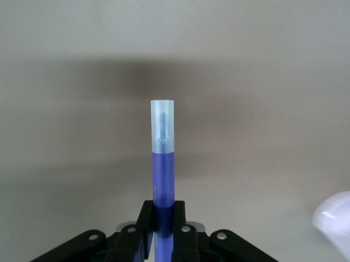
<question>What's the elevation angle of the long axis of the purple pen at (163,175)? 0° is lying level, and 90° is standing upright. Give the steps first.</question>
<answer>Ends: upper (162,100); lower (164,261)
Axis, lower to upper (right, down, forward): x=-0.01, y=-0.99, z=-0.10
Up: x=0.15, y=0.41, z=-0.90
Result: 18°.</answer>
